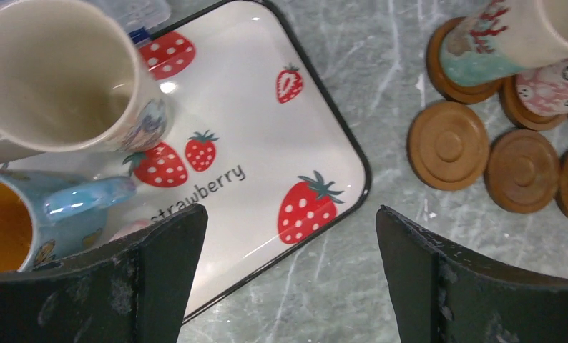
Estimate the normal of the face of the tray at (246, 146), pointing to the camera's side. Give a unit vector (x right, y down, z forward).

(0.11, -0.02, -0.99)

